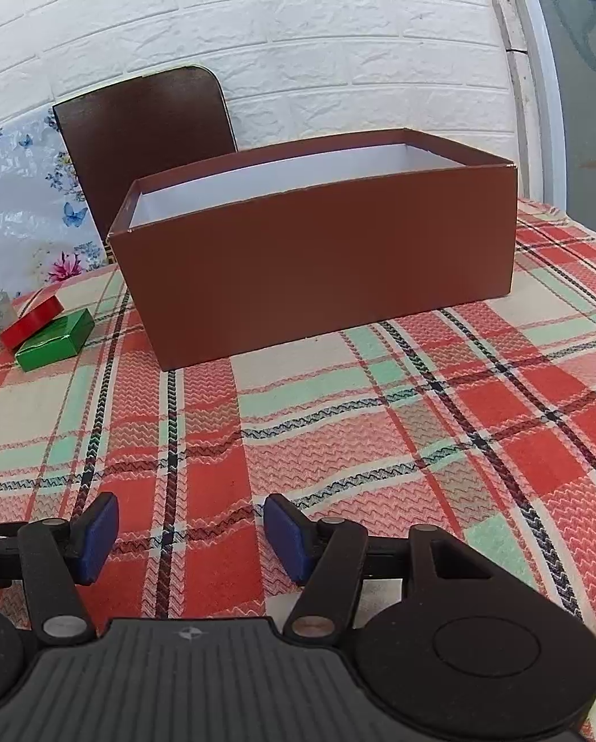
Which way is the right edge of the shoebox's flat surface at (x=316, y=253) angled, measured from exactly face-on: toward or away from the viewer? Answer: Away
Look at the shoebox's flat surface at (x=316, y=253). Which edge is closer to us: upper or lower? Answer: Upper
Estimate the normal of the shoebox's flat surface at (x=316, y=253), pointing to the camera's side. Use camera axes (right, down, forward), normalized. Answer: x=0.23, y=0.62, z=-0.75
